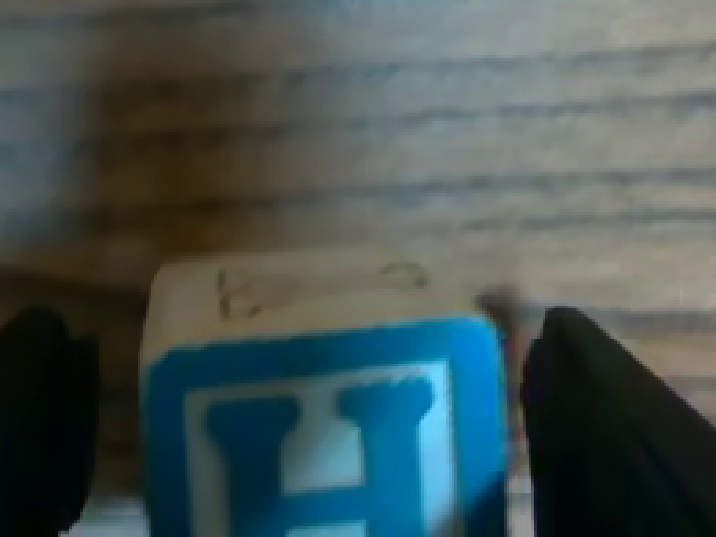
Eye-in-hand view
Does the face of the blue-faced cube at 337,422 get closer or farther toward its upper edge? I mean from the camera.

closer

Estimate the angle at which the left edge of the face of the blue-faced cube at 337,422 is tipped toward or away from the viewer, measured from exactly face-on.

4 degrees toward

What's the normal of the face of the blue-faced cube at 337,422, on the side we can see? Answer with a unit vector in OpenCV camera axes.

[0.08, 0.25, -0.97]

